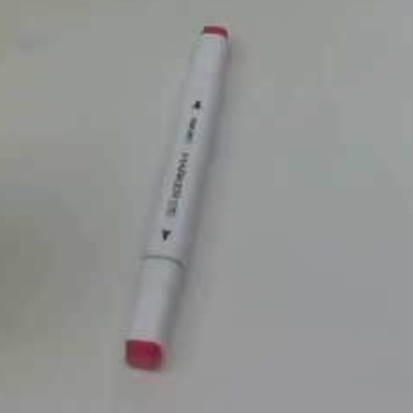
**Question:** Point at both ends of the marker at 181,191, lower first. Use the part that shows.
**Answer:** 143,369 and 216,26

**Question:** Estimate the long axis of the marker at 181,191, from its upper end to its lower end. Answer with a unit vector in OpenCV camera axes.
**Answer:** x=-0.16, y=0.83, z=-0.54

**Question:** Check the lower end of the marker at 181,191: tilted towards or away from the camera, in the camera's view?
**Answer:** Towards

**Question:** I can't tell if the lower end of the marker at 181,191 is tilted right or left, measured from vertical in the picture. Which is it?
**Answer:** Left

